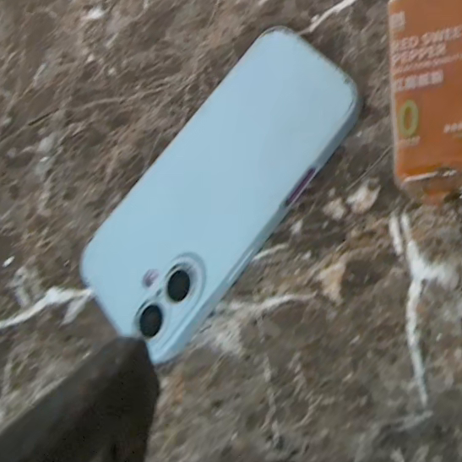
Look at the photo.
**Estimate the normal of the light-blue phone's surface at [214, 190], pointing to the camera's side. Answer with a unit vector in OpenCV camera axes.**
(-0.54, -0.19, -0.82)

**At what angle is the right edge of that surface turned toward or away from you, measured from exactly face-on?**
Toward me by 35°.

